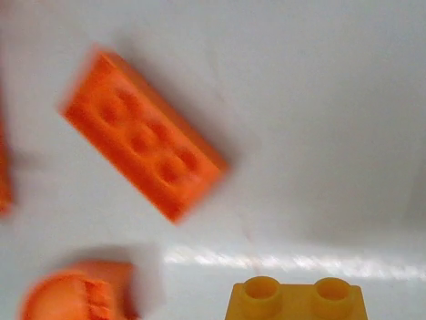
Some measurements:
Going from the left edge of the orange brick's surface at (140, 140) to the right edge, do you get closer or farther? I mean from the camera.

closer

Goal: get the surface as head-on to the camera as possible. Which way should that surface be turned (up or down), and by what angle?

turn it 7 deg up

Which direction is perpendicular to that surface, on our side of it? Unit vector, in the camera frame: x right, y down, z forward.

x=-0.38, y=0.14, z=-0.91

